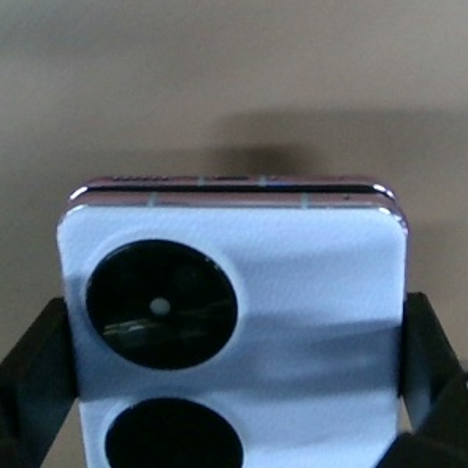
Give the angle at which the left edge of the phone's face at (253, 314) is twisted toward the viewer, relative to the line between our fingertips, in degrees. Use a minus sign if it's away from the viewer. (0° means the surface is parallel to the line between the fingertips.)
-1
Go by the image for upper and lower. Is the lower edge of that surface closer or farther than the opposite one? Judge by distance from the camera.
Farther
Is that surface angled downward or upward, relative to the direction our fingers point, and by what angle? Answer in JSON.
{"direction": "down", "degrees": 7}
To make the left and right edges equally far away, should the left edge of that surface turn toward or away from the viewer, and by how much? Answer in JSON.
{"turn": "toward", "degrees": 3}
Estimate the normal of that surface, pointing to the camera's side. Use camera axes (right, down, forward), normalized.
x=-0.07, y=0.46, z=-0.89
